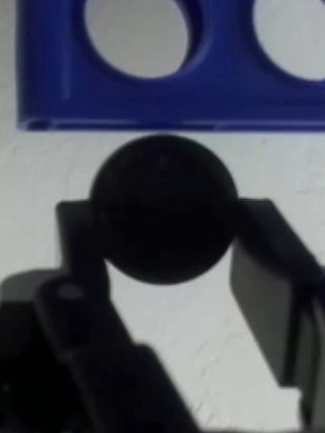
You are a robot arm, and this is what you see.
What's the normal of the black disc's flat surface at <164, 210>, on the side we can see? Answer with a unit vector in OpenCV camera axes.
[0.19, 0.03, -0.98]
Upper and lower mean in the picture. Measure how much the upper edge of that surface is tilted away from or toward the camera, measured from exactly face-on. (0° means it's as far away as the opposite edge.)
Toward by 1°.
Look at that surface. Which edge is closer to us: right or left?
Left.
